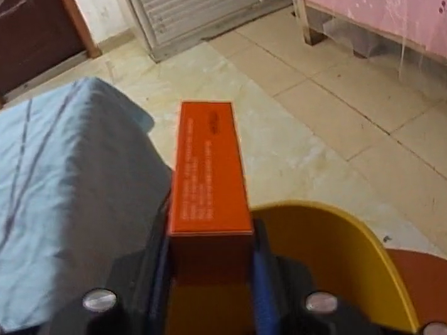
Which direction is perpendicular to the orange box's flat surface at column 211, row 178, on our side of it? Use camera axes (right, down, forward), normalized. x=0.04, y=-0.82, z=-0.57
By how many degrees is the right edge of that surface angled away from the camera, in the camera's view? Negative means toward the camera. 2
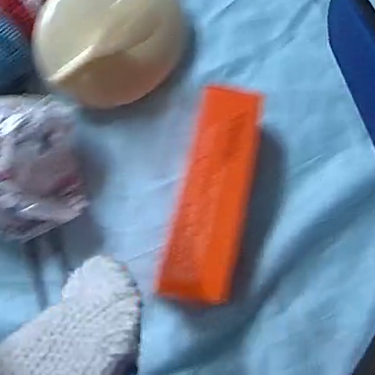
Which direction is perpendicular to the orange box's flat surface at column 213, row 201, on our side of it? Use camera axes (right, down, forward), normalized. x=0.12, y=-0.30, z=-0.95
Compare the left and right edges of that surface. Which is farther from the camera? The right edge
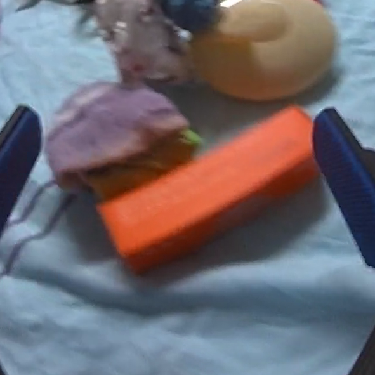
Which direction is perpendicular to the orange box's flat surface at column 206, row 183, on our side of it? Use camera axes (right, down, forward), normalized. x=-0.10, y=-0.46, z=-0.88
